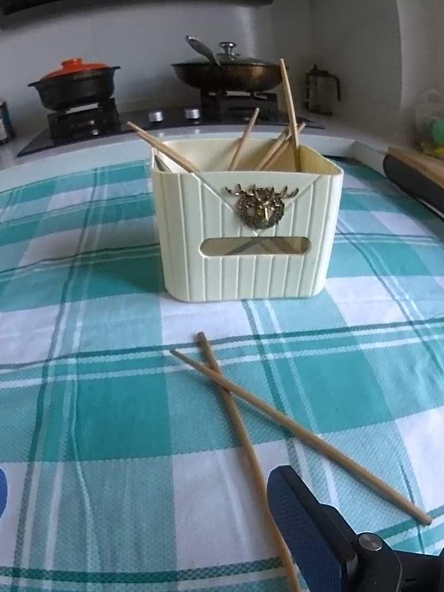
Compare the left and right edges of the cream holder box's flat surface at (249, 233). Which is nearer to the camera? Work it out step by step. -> Normal (right, down, forward): [0.14, 0.62, -0.77]
Result: the left edge
